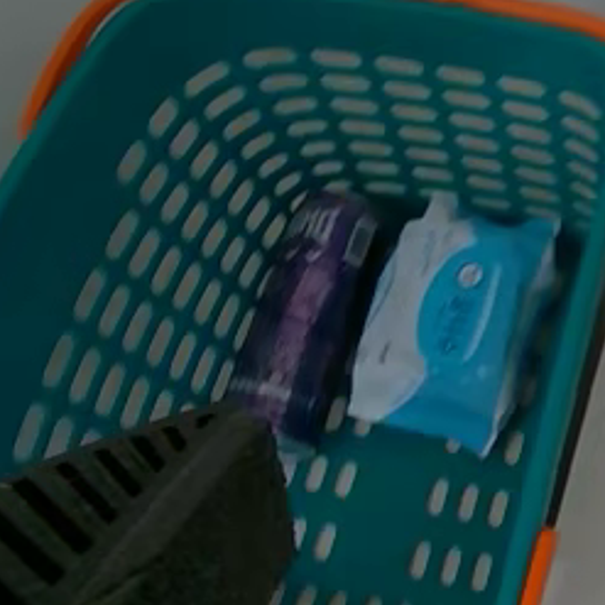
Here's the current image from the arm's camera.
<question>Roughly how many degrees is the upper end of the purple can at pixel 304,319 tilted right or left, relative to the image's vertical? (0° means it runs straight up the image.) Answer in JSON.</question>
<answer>{"direction": "right", "degrees": 16}</answer>
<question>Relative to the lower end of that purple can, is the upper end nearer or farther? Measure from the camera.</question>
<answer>farther</answer>
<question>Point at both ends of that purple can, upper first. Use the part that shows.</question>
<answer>342,193 and 267,448</answer>
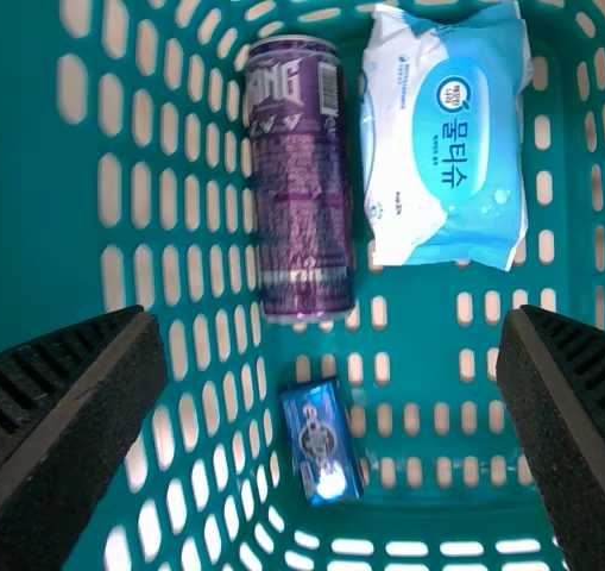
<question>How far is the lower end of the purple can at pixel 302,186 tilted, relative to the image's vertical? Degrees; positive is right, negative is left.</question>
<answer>5</answer>
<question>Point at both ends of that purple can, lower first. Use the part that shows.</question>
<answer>313,321 and 290,36</answer>
